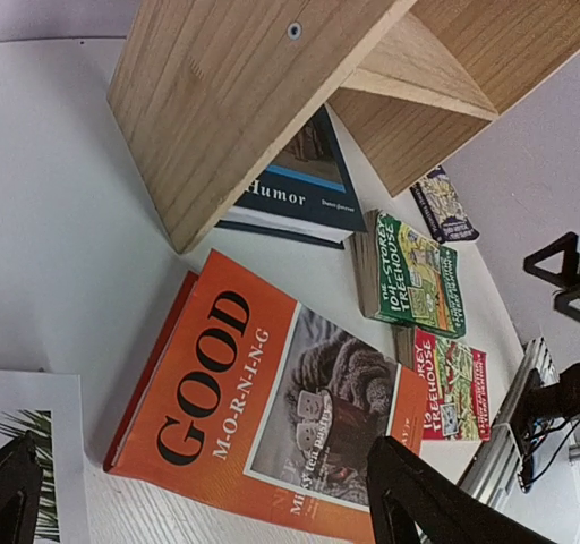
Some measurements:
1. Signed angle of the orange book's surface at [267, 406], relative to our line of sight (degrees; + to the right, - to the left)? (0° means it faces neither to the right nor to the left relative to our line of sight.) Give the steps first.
Normal (right, down, forward): [0.57, -0.36, -0.74]
Result: 32
